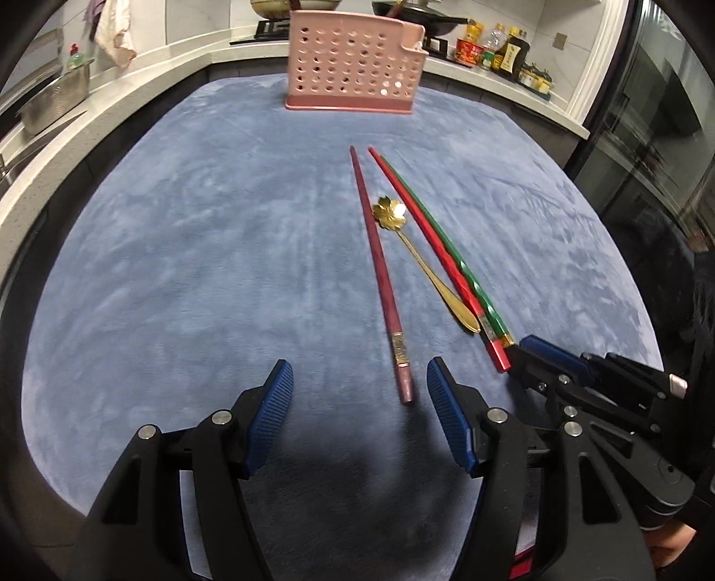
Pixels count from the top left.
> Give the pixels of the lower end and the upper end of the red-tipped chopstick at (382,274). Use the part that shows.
(408,403) and (351,146)
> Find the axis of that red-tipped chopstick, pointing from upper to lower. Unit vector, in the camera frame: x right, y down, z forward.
(0.13, 0.85, -0.52)
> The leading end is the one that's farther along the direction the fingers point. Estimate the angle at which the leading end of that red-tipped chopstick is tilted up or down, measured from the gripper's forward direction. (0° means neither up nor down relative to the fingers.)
43° up
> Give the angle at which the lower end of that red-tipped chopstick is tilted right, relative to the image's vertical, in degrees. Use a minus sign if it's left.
13
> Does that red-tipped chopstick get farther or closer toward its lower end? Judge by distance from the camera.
closer
